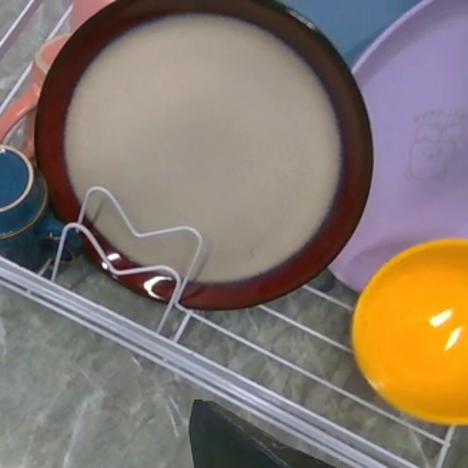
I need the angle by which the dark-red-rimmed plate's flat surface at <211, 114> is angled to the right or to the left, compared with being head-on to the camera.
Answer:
Left by 13 degrees
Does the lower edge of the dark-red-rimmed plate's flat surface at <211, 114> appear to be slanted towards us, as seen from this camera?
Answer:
No
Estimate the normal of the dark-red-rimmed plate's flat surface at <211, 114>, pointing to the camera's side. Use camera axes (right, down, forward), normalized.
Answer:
x=-0.19, y=0.44, z=-0.88
